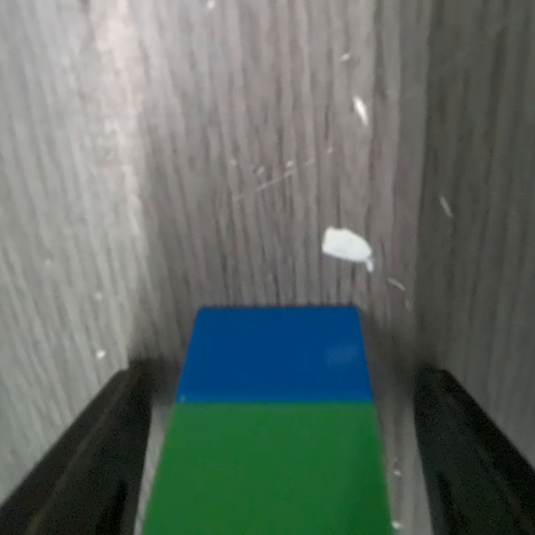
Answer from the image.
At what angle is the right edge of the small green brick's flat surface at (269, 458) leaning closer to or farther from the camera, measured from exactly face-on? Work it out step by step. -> Normal (right, down, forward): x=-0.03, y=-0.71, z=-0.71
Result: Closer by 2°
